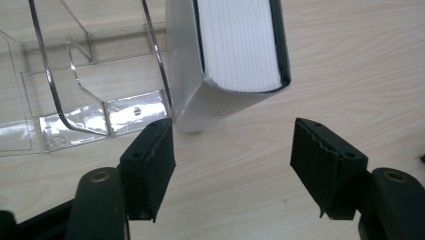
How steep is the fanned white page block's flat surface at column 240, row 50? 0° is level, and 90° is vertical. 3 degrees.
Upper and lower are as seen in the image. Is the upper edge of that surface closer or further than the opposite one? Further.
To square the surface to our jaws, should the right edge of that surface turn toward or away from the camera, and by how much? Turn it toward the camera by 12 degrees.
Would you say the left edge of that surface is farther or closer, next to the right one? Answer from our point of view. Closer.
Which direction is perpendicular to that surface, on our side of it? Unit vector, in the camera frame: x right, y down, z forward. x=0.20, y=-0.14, z=-0.97
